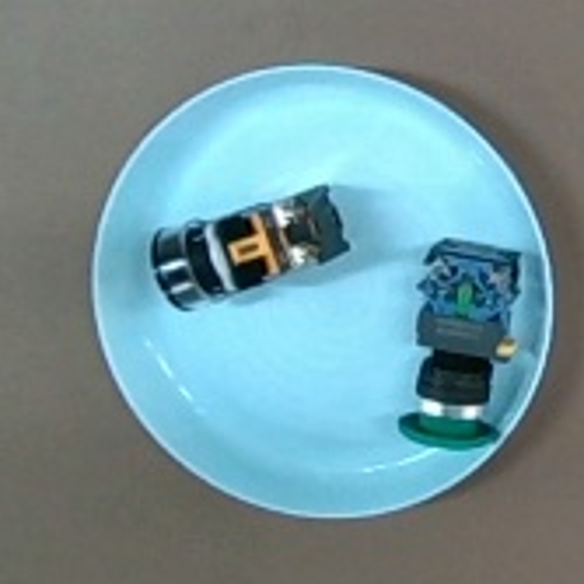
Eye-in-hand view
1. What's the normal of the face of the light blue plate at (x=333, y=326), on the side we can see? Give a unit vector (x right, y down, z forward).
(-0.34, 0.20, -0.92)
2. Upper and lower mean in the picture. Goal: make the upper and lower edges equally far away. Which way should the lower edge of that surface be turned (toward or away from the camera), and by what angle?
Turn it toward the camera by 14°.
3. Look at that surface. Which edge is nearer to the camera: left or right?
Right.
